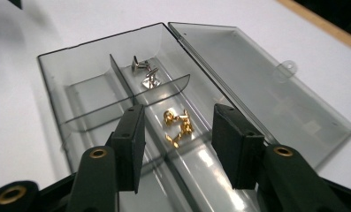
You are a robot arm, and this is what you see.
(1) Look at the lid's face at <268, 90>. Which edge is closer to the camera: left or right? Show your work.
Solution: Normal (right, down, forward): [0.11, -0.55, -0.83]
Result: left
